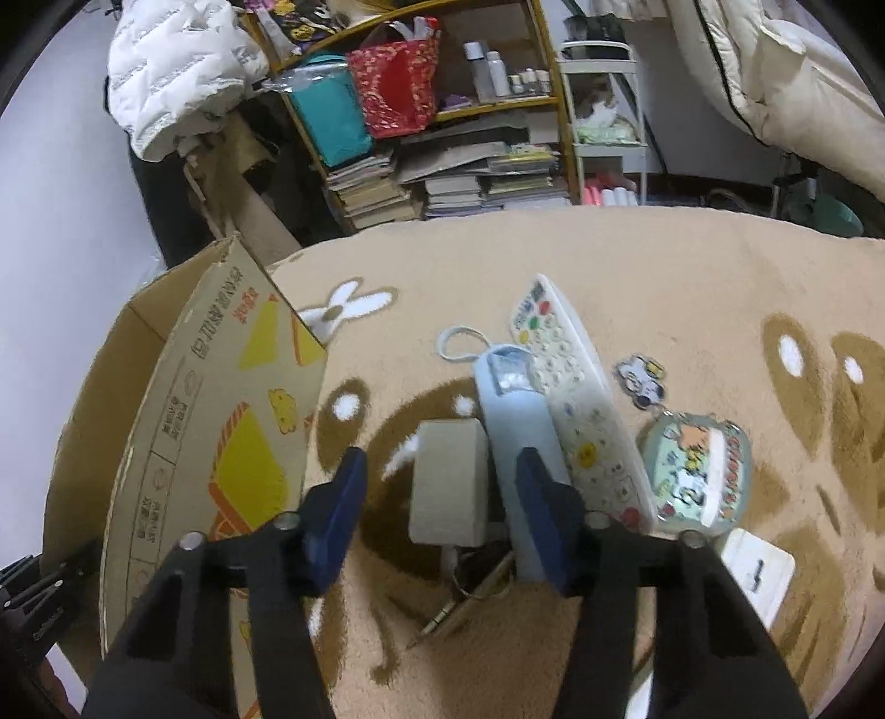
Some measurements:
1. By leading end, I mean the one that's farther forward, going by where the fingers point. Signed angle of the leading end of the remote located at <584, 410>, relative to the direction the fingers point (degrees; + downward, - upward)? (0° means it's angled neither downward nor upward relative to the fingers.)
-36
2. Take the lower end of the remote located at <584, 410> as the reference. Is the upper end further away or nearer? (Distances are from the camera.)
further away
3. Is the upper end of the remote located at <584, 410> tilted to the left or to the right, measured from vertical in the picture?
to the left
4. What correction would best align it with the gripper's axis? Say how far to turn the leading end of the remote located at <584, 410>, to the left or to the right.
turn it 10° to the right
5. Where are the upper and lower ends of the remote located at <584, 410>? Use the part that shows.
<524, 282> and <631, 542>
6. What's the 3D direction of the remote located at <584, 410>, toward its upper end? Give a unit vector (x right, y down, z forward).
(-0.15, -0.76, 0.64)
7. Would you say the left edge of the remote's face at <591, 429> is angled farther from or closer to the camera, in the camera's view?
farther from the camera
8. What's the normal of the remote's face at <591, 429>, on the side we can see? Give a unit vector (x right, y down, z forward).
(-0.90, -0.16, -0.41)
